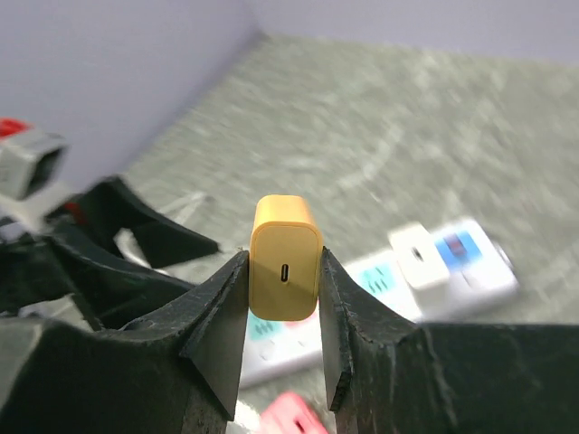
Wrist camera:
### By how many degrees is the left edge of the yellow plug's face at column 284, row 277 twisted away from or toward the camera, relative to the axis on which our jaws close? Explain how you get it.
Normal (right, down, forward): (0.03, 0.22, -0.98)
Line between the fingertips: (1.00, 0.00, -0.03)
Result: 3 degrees toward

